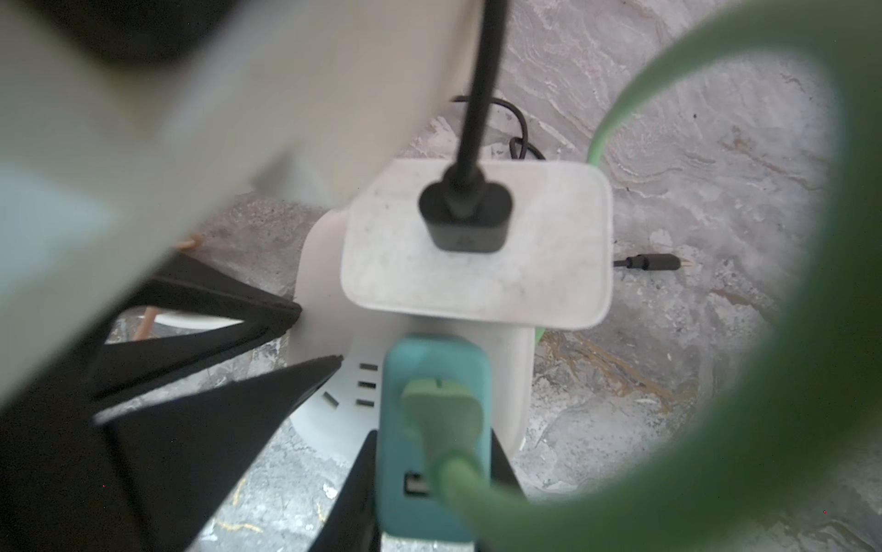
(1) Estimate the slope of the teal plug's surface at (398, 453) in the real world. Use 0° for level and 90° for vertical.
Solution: 5 degrees
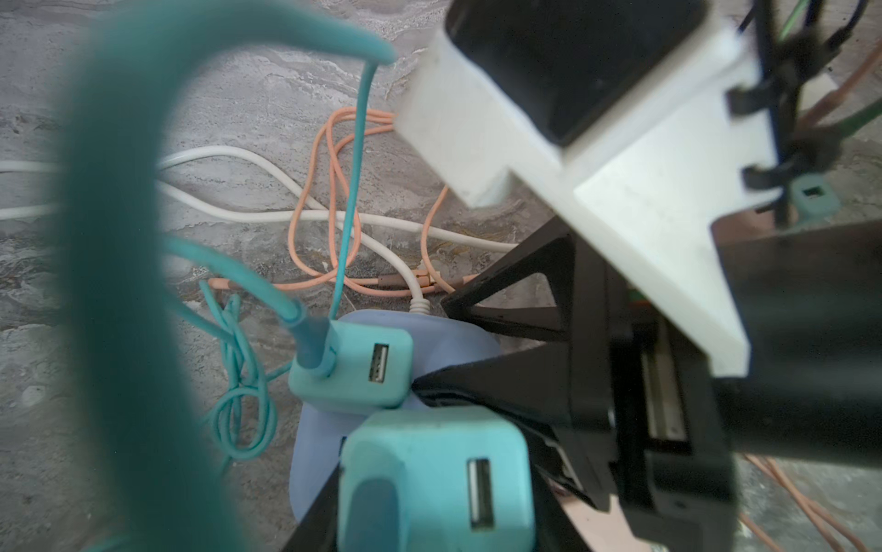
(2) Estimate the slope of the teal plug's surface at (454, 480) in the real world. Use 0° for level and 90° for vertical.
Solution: 5 degrees
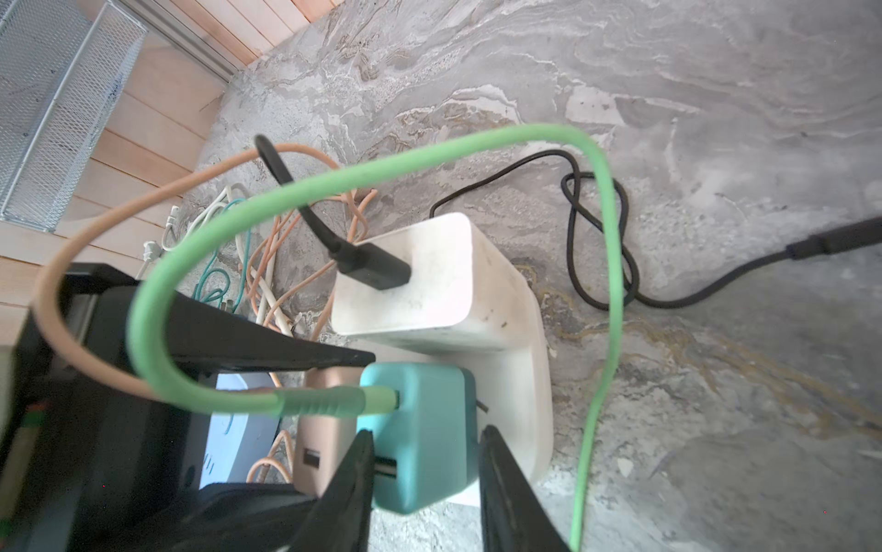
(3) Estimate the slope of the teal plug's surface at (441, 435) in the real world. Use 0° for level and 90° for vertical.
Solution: 84 degrees
